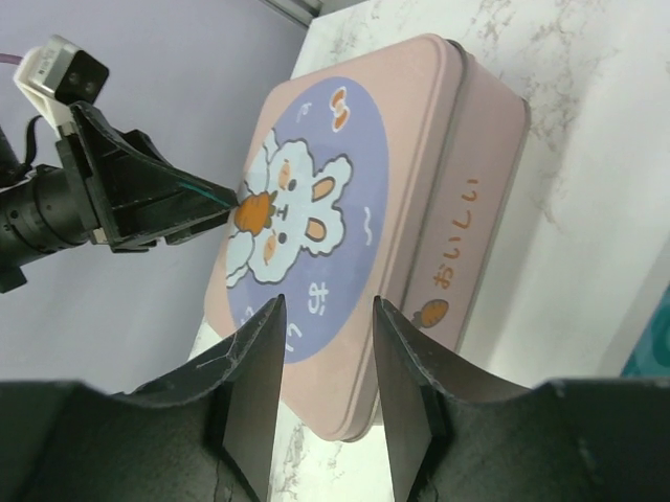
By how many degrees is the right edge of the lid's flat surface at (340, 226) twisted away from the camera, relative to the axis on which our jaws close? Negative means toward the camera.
-50
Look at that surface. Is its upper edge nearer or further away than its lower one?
Further away
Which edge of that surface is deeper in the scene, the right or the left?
Left
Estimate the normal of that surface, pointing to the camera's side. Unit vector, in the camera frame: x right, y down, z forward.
(-0.77, -0.20, -0.61)
